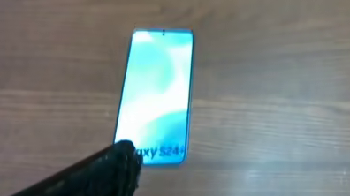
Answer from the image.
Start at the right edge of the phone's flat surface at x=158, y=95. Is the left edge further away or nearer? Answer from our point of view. Further away.
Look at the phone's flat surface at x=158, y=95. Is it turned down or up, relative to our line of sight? Up.
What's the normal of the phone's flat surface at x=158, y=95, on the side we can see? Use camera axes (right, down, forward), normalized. [-0.19, -0.28, -0.94]
